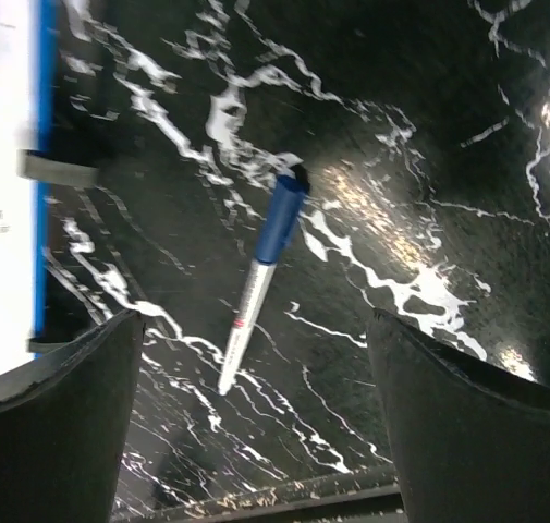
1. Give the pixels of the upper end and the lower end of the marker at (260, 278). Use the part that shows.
(299, 164) and (220, 394)
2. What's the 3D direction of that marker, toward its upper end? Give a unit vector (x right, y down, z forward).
x=0.25, y=-0.70, z=-0.67
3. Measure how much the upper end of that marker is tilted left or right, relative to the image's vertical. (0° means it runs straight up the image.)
right by 19°
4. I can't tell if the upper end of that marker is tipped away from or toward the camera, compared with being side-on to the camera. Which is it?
toward
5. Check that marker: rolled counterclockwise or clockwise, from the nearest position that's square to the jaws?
clockwise
